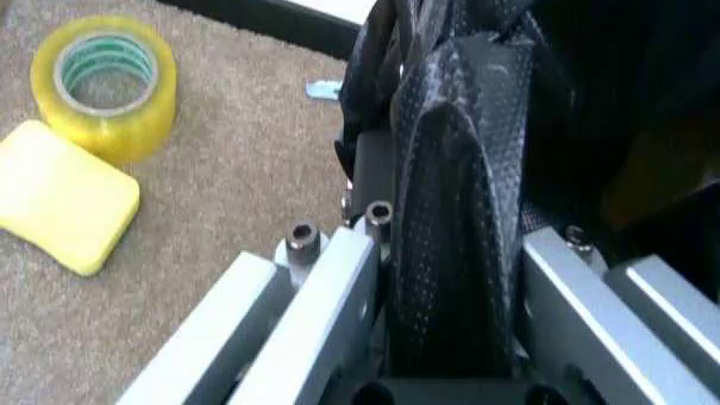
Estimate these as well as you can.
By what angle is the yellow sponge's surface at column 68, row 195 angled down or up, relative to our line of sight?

up by 26 degrees

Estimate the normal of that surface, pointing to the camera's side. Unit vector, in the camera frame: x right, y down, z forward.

x=0.39, y=-0.42, z=-0.82

